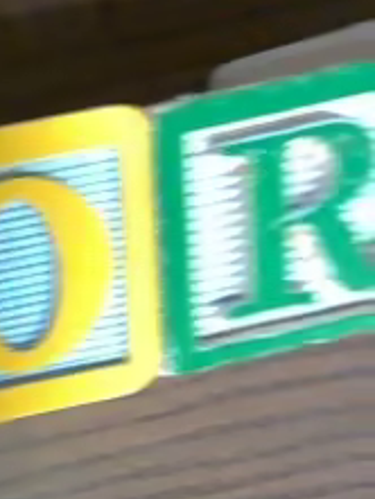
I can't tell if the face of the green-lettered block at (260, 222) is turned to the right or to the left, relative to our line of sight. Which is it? right
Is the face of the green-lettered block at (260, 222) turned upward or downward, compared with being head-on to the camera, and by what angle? 1 degree down
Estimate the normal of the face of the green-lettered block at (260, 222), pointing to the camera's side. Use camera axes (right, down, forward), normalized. [0.61, 0.04, -0.79]
